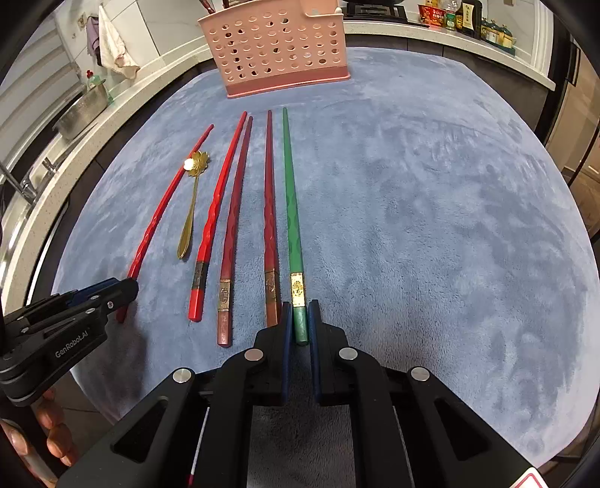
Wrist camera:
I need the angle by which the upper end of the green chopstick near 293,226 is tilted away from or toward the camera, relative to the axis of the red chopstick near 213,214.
1 deg away from the camera
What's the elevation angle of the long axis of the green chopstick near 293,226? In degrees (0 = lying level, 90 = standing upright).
1 deg
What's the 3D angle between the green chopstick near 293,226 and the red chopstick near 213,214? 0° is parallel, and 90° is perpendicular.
4 deg
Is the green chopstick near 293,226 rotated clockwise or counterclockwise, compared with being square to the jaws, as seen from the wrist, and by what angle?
6 deg counterclockwise
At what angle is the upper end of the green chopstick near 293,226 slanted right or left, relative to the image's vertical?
4 deg left
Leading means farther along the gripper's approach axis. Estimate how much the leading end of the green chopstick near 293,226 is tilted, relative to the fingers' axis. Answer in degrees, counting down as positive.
-46
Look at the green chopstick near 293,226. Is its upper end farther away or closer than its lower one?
Farther away
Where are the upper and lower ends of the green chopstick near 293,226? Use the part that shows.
285,107 and 302,345
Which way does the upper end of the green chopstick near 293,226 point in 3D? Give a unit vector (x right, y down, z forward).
x=-0.07, y=-0.85, z=0.52
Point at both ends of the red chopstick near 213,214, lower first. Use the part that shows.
193,321 and 246,111
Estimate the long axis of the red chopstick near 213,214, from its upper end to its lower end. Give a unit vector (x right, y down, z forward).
x=0.00, y=0.86, z=-0.50
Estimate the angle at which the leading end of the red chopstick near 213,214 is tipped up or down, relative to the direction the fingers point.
47 deg up
